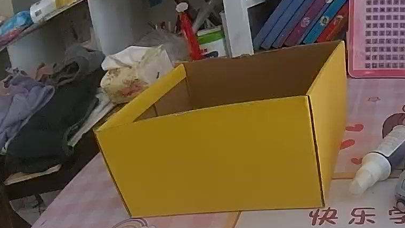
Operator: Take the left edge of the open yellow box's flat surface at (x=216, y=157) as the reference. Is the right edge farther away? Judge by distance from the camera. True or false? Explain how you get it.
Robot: Normal (right, down, forward): x=-0.39, y=0.42, z=-0.82
Result: false
